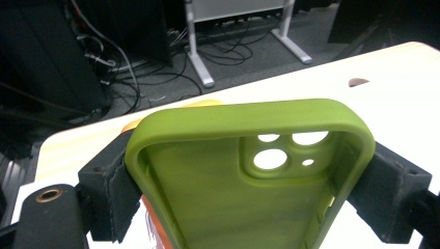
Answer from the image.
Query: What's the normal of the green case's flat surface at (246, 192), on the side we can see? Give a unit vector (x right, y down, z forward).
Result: [0.03, 0.59, -0.81]
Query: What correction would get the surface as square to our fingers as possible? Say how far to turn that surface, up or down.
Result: turn it 18° up
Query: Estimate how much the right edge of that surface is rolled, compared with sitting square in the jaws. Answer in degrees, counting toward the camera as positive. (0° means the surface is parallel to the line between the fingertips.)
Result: -2
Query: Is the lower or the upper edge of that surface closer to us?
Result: upper
